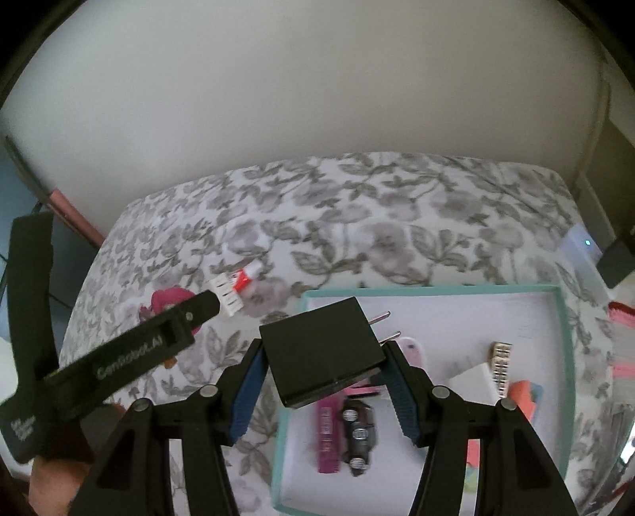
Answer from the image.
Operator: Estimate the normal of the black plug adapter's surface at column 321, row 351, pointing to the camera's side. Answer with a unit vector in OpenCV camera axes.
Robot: (-0.08, -0.60, -0.80)
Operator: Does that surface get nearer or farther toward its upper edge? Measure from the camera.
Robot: Farther
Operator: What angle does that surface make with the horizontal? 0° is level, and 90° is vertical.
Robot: 12°
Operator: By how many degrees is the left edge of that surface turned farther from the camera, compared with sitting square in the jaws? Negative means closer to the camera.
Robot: 4
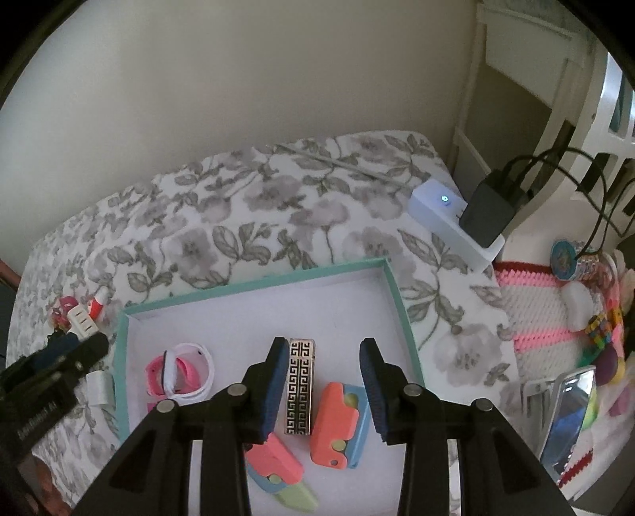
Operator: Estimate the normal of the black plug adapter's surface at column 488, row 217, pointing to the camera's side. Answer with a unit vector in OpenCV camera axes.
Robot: (-0.76, 0.60, -0.24)
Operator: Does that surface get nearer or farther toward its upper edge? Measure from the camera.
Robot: Nearer
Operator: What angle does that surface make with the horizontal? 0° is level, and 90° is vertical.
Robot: 88°
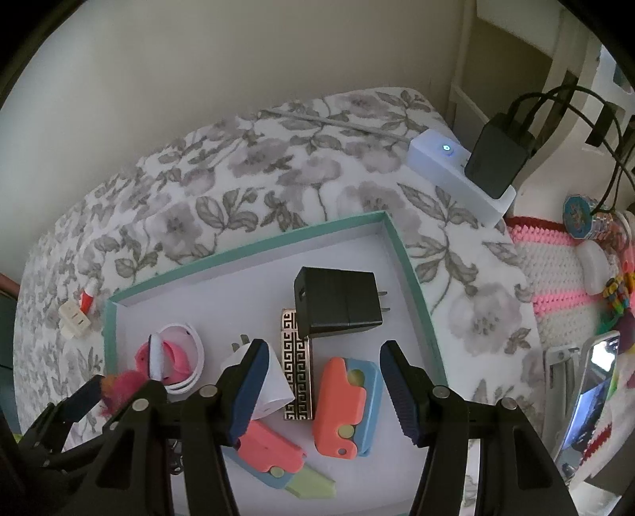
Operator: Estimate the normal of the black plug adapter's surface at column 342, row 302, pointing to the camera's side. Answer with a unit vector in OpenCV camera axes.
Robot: (0.31, -0.44, -0.84)
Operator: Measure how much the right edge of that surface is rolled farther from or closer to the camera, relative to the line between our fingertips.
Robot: 19° farther
